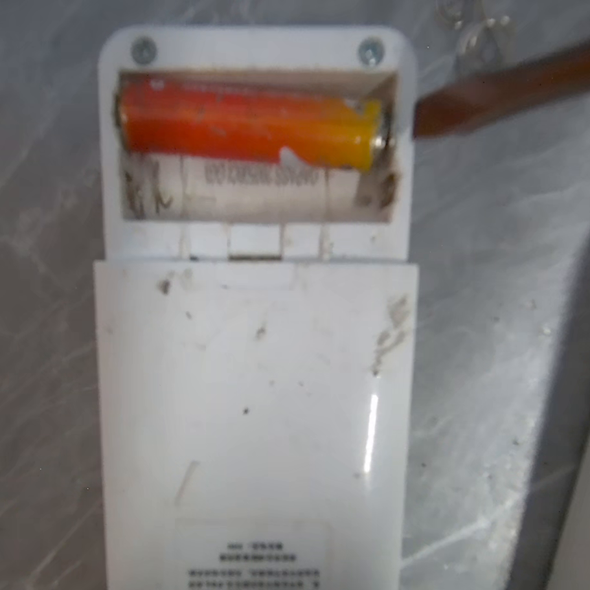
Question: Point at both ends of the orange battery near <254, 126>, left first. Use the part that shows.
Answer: <116, 112> and <388, 140>

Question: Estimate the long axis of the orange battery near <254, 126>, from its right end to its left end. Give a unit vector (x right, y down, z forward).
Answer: [-0.99, -0.11, -0.05]

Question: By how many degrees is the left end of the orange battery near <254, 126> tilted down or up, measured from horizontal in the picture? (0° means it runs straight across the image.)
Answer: 6 degrees up

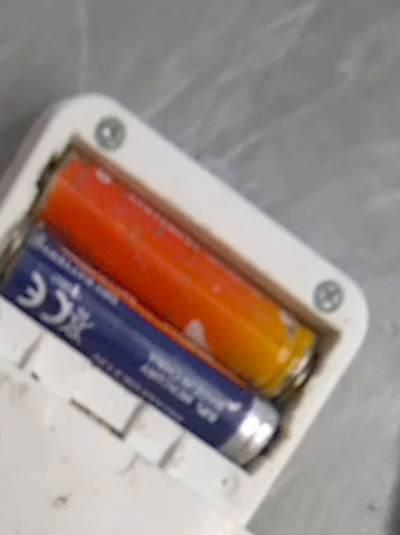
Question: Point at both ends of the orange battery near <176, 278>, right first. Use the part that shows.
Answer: <301, 380> and <52, 175>

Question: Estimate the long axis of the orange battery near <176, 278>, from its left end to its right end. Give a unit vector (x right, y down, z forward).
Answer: [0.78, 0.61, 0.13]

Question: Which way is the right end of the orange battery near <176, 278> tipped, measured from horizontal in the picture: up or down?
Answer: down

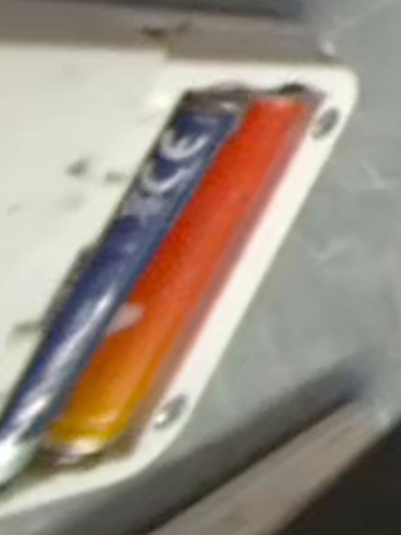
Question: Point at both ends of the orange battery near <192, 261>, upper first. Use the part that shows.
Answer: <294, 88> and <74, 463>

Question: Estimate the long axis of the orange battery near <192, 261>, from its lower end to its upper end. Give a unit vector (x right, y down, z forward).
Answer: [0.37, -0.87, -0.33]

